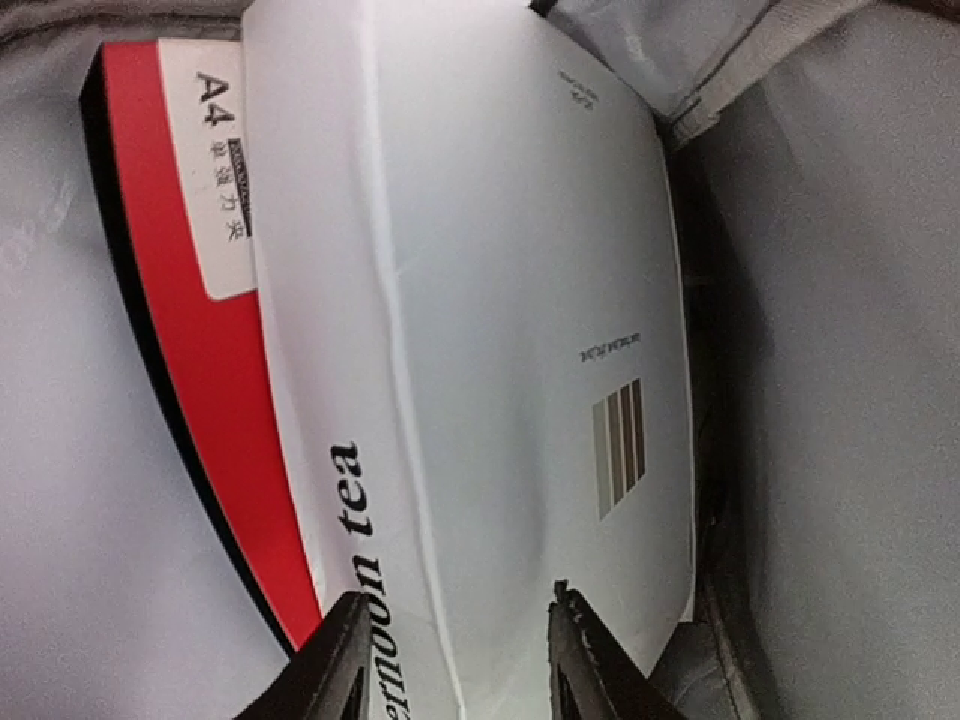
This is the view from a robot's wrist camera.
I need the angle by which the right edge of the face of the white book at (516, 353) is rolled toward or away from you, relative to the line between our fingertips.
Away from me by 51°.

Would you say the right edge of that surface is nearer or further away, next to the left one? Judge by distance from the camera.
Further away.

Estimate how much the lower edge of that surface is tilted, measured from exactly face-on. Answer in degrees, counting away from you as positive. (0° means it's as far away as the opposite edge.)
-2

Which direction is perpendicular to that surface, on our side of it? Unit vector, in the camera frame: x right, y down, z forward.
[0.79, -0.01, -0.61]

